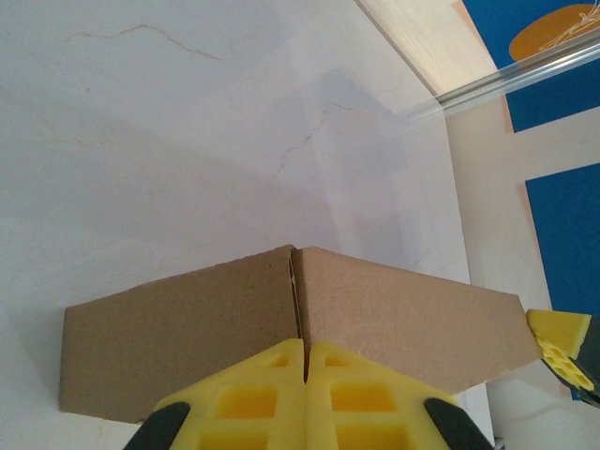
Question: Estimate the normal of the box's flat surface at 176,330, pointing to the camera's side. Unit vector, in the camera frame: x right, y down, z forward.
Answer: x=-0.60, y=-0.16, z=-0.78

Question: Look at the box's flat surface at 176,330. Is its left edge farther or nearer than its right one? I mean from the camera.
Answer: Farther.

